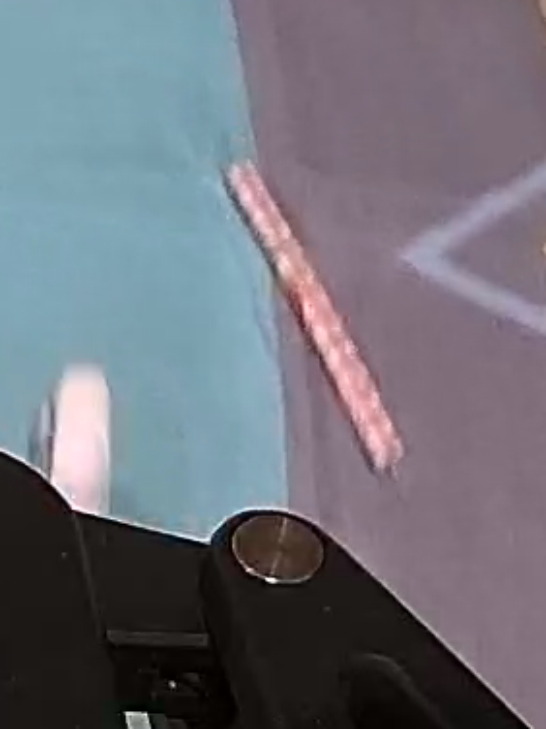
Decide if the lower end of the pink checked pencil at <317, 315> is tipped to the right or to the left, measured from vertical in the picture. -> Right.
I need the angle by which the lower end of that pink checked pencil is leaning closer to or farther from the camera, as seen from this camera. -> 24 degrees closer.
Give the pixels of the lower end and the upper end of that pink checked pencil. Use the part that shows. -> <394, 468> and <234, 164>
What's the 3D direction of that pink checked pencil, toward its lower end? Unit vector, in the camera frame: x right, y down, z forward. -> x=0.43, y=0.82, z=-0.38
